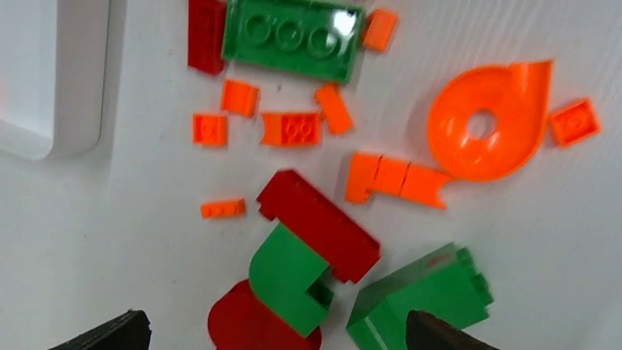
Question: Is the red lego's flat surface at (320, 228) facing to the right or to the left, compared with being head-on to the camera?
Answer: Left.

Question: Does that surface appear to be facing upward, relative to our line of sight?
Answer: No.

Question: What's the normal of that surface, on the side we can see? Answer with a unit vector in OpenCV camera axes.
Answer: x=-0.19, y=0.09, z=-0.98

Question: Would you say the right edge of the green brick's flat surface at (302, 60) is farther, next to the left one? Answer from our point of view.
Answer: No.

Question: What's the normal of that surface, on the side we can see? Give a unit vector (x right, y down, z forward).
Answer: x=-0.25, y=0.08, z=-0.97

